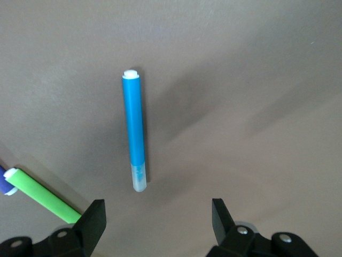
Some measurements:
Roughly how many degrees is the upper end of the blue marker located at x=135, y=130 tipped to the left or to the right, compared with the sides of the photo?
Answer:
Left by 5 deg
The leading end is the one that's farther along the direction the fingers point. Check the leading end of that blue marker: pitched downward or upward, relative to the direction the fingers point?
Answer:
Down
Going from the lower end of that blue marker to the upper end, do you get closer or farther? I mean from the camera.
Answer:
Closer
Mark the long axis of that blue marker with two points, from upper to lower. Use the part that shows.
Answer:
x=130, y=69 and x=140, y=191
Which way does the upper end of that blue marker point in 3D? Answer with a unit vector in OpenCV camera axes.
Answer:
x=0.00, y=-0.90, z=-0.43
